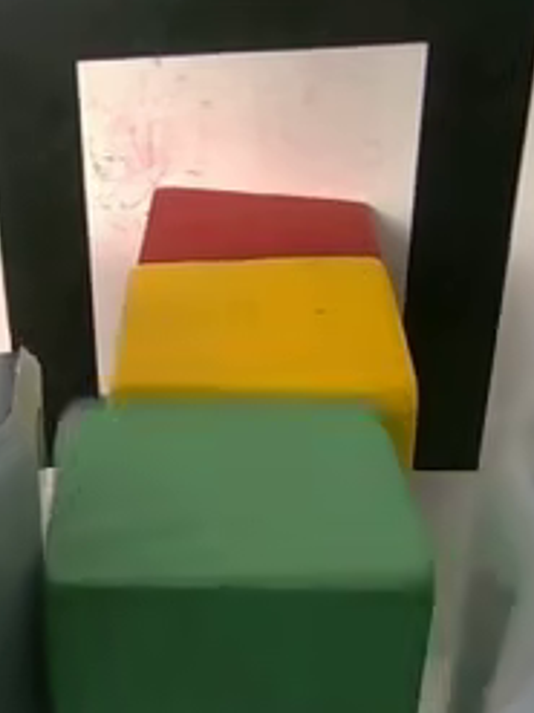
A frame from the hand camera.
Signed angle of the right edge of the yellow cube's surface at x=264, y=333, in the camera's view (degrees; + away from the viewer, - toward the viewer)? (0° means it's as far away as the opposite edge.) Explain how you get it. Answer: Normal (right, down, forward): (0.04, -0.86, -0.50)
Result: 5
